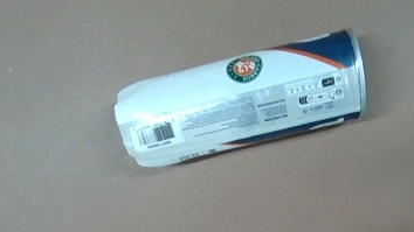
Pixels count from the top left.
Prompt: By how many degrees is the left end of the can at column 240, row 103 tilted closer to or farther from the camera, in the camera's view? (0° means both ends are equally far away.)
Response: 4 deg farther

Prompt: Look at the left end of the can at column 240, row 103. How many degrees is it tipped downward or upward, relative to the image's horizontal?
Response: 15 deg down

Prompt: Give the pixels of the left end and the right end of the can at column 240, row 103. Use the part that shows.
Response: column 120, row 136 and column 364, row 71

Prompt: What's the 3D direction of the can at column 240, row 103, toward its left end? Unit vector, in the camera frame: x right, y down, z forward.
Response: [-0.95, 0.26, 0.14]

